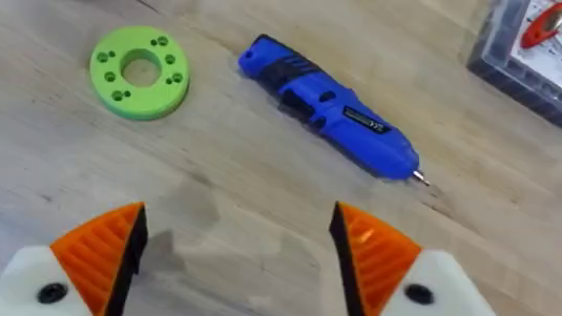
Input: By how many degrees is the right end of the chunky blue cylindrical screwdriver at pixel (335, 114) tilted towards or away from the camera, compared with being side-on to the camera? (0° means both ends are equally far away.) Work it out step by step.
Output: Ends: right (426, 186); left (249, 45)
Axis, left to right (right, down, forward): (0.78, 0.63, 0.07)
Result: 7 deg away from the camera.
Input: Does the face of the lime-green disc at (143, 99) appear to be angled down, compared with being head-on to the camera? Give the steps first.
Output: Normal (right, down, forward): (0.32, -0.23, -0.92)
Result: No.
